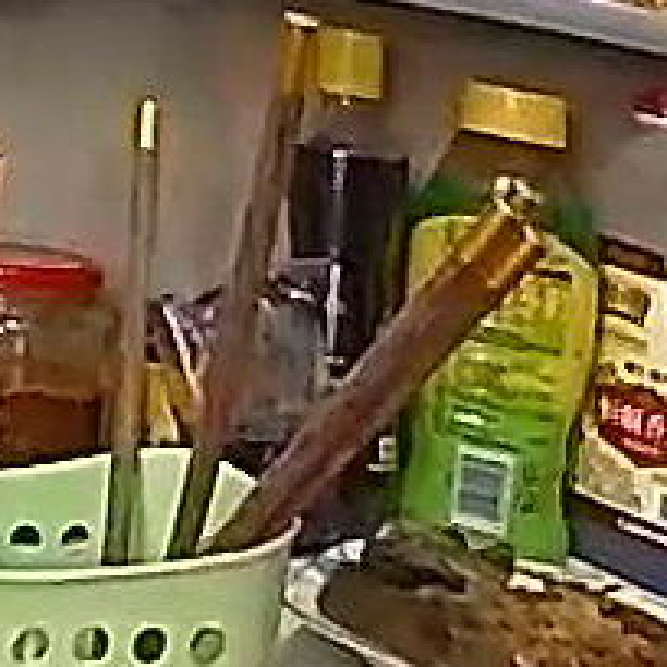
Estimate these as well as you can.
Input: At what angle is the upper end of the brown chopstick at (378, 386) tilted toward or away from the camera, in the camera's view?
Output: toward by 19°
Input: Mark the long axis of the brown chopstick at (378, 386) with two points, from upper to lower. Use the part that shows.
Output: (536, 208) and (216, 565)
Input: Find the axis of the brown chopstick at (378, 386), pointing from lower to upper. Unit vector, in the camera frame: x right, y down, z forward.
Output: x=0.63, y=-0.71, z=-0.31
